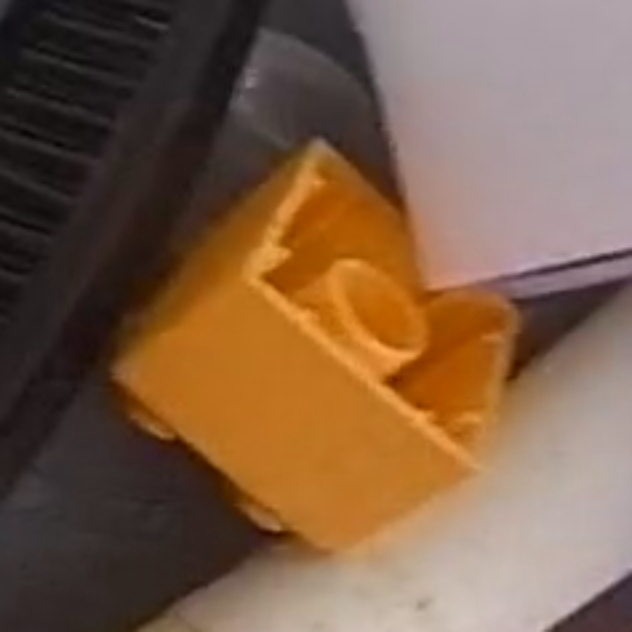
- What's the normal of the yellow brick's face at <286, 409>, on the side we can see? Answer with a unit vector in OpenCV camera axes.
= [-0.18, 0.50, -0.85]
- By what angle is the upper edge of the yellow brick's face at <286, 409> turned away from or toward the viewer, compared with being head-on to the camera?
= 34° toward
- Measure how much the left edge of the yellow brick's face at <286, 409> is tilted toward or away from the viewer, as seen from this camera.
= 14° away
